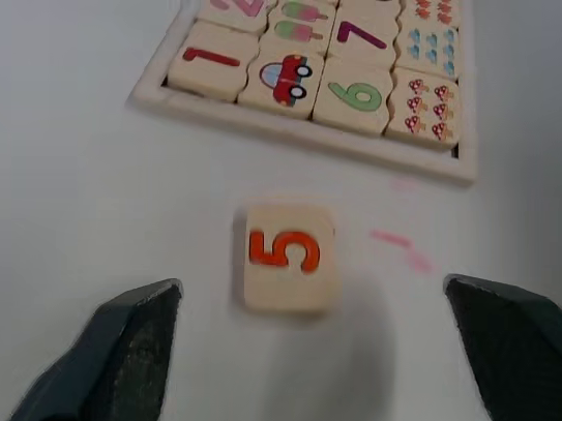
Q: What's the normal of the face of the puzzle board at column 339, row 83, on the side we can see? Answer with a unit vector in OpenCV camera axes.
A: [0.14, -0.51, -0.85]
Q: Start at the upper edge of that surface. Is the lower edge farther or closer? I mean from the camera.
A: Closer
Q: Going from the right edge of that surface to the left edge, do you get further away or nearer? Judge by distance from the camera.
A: Nearer
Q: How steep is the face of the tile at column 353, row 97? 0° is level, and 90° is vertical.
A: 1 degree
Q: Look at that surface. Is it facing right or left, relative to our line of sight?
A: Right
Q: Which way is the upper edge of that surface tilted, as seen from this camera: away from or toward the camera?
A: Away
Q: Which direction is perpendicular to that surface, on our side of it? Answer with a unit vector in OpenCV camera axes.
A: [0.14, -0.51, -0.85]
